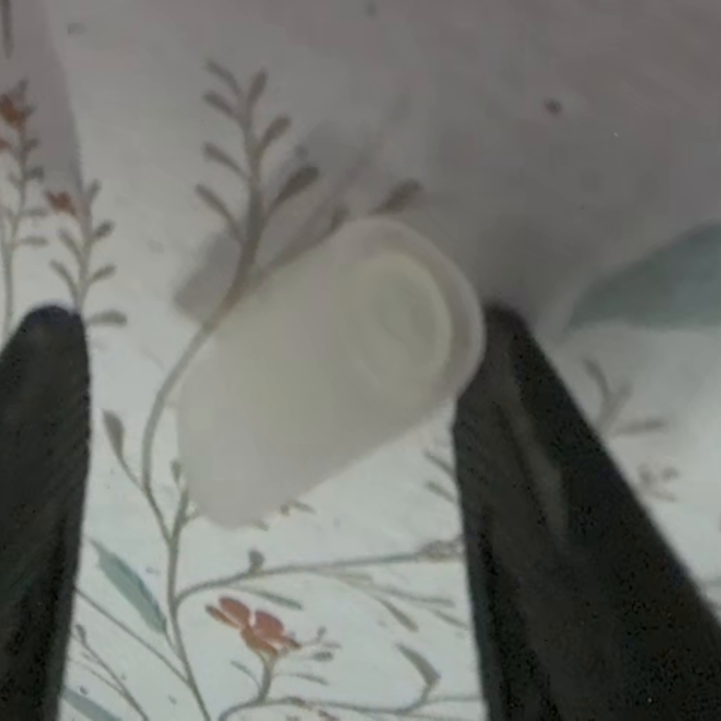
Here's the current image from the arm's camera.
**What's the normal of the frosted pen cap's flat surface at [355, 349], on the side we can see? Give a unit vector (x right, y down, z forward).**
x=-0.42, y=0.55, z=-0.72

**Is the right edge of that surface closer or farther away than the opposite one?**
Closer

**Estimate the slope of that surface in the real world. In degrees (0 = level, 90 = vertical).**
24 deg

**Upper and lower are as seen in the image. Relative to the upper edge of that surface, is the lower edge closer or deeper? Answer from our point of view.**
Deeper

